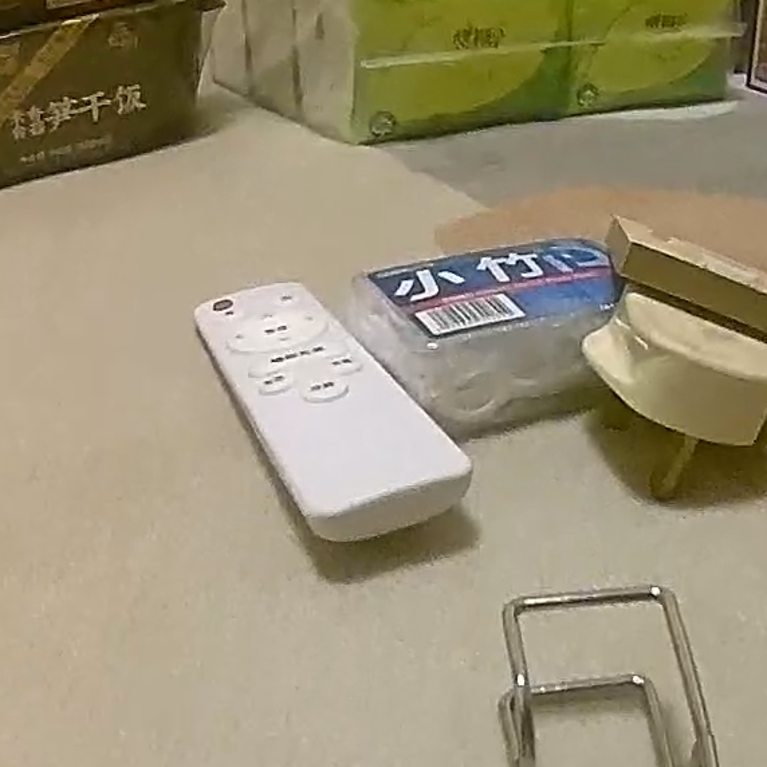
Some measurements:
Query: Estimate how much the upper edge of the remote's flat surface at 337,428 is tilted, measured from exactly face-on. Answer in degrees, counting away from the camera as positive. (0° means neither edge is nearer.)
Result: 60
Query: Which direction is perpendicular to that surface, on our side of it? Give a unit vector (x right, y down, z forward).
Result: (-0.11, -0.88, -0.46)
